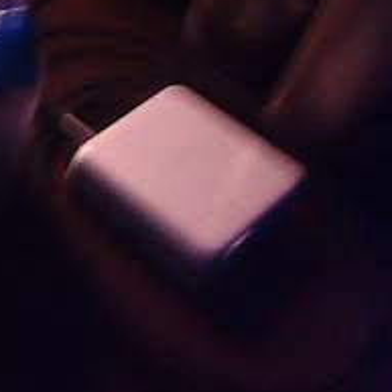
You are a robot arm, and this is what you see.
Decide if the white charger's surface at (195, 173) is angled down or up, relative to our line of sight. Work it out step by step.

Normal (right, down, forward): x=0.30, y=-0.62, z=-0.73
Result: Up.

